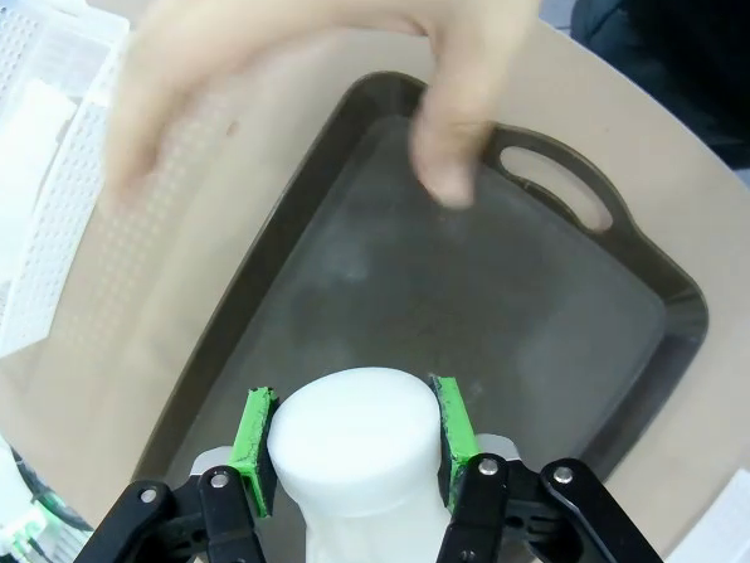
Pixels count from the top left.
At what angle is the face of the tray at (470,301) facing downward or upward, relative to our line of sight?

7 deg downward

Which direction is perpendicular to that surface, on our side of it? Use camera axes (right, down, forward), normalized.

(-0.11, 0.08, -0.99)

